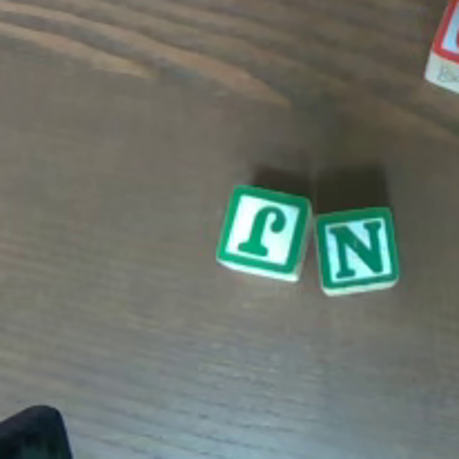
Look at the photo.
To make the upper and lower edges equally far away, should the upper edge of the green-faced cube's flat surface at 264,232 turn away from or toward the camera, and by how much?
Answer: turn it toward the camera by 8°
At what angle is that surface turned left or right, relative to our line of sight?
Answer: left by 8°
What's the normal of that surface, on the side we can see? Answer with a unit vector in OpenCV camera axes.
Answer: (-0.17, -0.14, -0.97)
